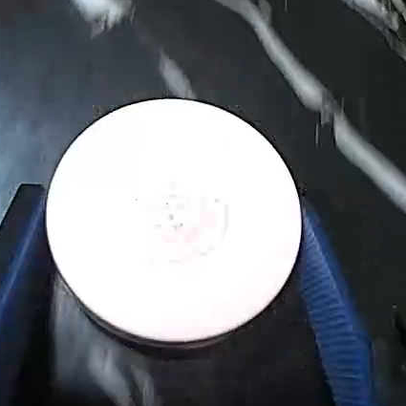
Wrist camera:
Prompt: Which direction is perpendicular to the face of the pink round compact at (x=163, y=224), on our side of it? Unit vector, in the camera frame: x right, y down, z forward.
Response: (0.10, -0.33, -0.94)

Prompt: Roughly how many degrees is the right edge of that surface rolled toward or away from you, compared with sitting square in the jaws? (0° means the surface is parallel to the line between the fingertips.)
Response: 2 deg away

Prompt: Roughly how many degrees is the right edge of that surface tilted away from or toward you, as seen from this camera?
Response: 2 deg away

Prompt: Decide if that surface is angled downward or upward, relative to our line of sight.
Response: up

